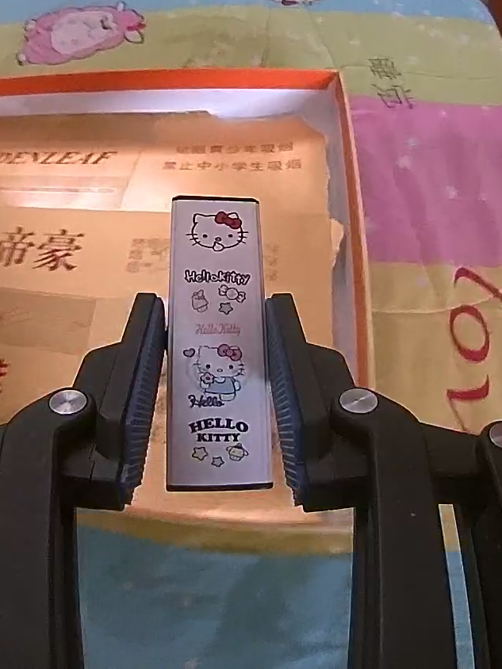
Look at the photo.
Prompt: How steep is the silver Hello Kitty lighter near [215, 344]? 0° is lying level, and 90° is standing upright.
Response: 11°.

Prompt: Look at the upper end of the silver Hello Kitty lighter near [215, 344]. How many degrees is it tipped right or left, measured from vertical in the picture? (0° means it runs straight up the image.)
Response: Left by 2°.

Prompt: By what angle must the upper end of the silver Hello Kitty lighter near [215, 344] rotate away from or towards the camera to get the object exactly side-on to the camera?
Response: Turn it towards the camera by 16°.

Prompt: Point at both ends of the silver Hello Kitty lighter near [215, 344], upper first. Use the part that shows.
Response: [211, 194] and [220, 492]

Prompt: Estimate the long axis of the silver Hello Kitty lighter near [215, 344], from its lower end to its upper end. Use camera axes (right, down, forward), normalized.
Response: x=-0.06, y=-0.96, z=0.27

